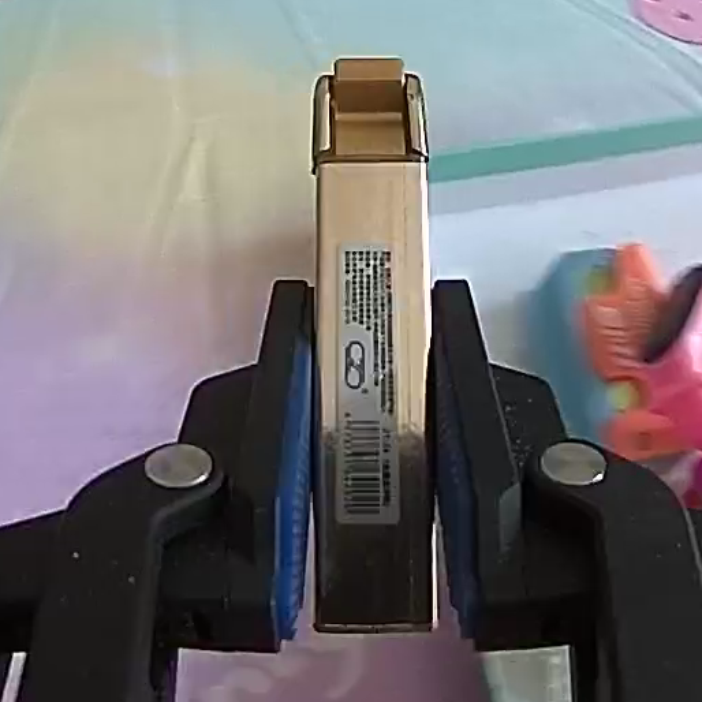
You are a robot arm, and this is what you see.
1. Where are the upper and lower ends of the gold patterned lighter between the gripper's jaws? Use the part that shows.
(366, 59) and (379, 631)
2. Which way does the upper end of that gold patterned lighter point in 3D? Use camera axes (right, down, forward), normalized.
[-0.01, -0.98, 0.18]
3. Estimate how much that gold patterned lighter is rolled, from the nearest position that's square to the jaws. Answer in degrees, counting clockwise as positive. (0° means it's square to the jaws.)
-1
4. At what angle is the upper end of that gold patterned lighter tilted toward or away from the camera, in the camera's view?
Away from the camera by 12 degrees.
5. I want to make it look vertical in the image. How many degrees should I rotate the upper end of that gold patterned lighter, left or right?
Turn it right by 1 degree.
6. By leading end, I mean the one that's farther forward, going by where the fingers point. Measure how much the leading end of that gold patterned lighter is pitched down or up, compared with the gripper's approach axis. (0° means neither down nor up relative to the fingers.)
Up by 47 degrees.
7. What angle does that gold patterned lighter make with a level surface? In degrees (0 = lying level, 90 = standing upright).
15 degrees.
